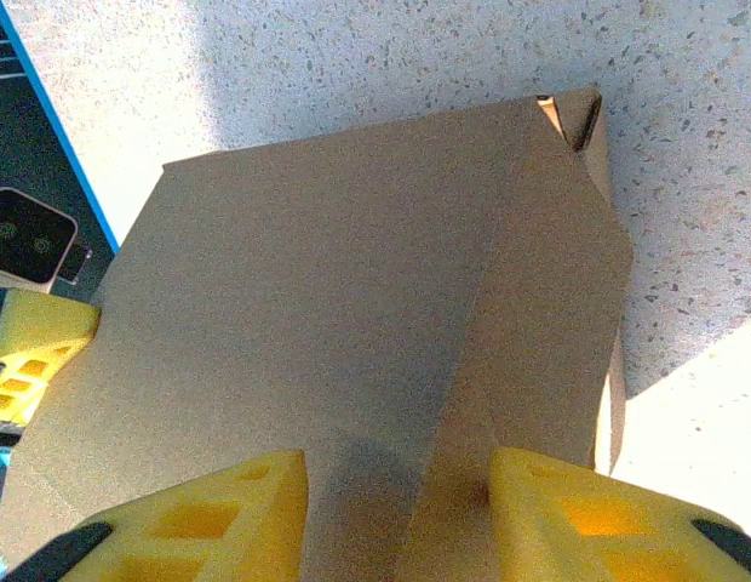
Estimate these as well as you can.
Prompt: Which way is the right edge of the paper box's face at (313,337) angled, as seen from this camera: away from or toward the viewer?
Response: Toward

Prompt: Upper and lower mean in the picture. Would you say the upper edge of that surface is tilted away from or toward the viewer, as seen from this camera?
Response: Away

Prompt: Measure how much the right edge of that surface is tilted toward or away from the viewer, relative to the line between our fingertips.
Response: 33 deg toward

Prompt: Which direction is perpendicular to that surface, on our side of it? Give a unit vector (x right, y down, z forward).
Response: x=-0.58, y=-0.39, z=-0.71

